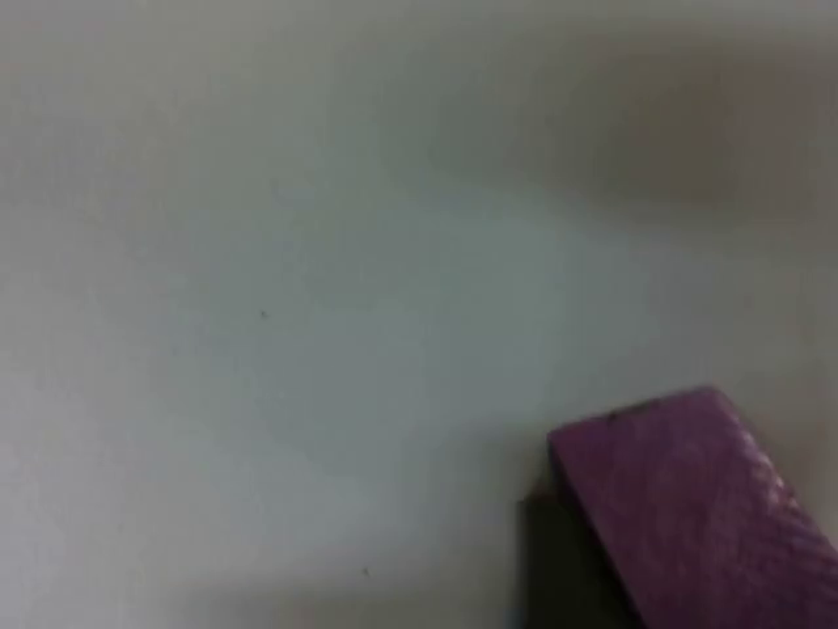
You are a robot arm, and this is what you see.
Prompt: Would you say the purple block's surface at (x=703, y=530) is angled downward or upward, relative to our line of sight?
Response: upward

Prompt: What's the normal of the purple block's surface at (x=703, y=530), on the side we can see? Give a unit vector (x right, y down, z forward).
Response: x=-0.21, y=-0.67, z=-0.72

